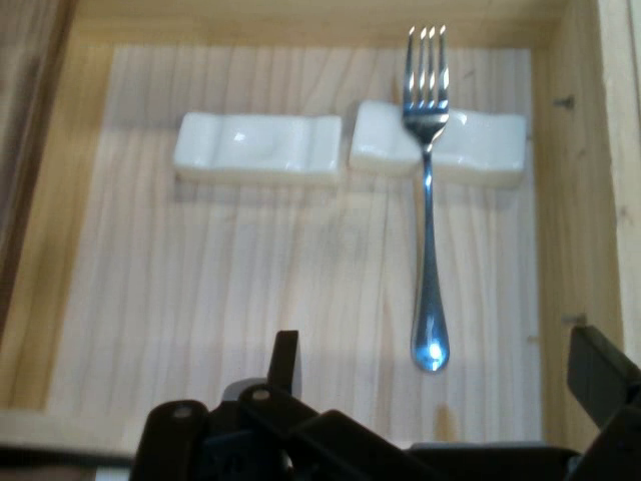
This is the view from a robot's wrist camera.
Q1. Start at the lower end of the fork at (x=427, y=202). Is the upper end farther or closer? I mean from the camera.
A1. Farther.

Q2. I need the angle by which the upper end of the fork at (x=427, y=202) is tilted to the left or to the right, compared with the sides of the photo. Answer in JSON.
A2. {"direction": "left", "degrees": 1}

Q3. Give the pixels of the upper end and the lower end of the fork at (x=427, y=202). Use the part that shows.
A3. (x=424, y=26) and (x=431, y=371)

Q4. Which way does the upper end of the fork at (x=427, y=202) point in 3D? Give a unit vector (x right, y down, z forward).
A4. [0.00, -0.99, 0.14]

